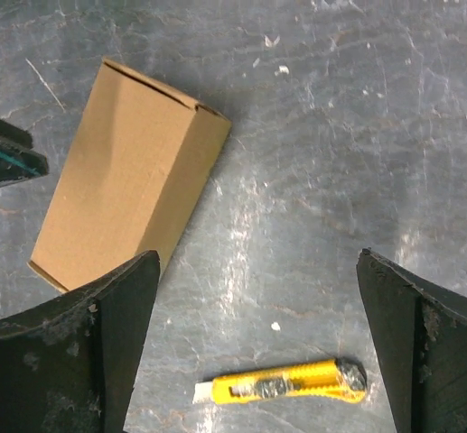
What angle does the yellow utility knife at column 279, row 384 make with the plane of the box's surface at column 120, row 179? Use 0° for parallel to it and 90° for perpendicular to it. 2°
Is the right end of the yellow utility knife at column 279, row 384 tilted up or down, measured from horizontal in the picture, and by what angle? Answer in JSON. {"direction": "up", "degrees": 6}
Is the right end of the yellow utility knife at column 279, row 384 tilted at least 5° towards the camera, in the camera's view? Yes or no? yes
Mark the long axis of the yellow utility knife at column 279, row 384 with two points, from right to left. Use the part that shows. column 365, row 375 and column 193, row 392
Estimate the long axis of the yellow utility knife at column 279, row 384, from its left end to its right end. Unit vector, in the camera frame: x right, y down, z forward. [0.91, -0.23, -0.35]
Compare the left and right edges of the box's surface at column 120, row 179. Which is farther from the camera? the left edge
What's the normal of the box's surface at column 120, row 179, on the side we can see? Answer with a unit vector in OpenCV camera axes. [-0.38, 0.08, -0.92]
